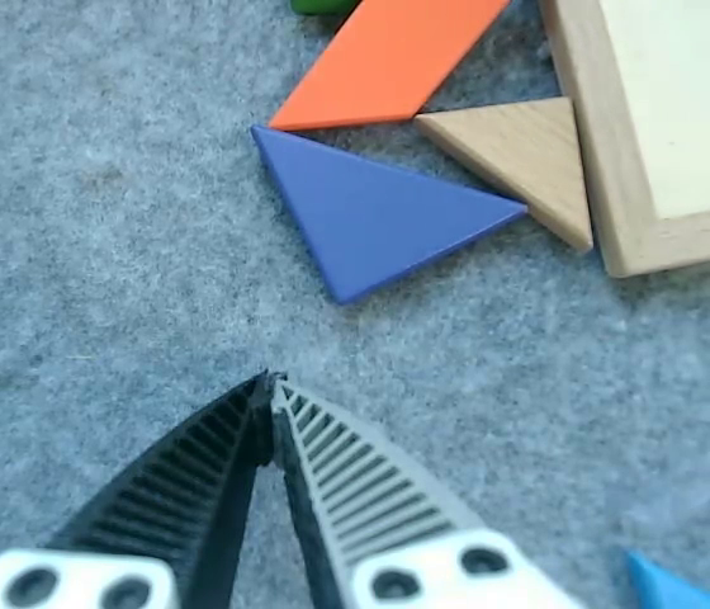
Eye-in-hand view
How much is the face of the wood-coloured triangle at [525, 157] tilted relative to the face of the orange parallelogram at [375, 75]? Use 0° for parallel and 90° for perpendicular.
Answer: 15 deg
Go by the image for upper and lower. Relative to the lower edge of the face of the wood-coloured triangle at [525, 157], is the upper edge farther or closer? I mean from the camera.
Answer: farther
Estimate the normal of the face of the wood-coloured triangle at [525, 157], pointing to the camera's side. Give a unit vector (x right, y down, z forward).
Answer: (-0.02, -0.09, -1.00)
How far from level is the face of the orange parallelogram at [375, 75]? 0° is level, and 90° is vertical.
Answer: 16 deg
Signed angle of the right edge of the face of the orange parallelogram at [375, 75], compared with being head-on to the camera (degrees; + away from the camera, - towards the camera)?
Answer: 1
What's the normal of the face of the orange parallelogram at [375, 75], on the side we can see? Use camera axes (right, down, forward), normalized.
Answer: (-0.01, 0.18, -0.98)
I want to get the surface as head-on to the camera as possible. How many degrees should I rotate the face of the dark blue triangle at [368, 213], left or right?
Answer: turn it 1 deg left
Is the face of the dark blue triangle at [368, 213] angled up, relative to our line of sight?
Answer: yes
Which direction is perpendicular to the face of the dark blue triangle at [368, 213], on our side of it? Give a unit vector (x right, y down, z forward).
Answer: (-0.01, -0.09, -1.00)
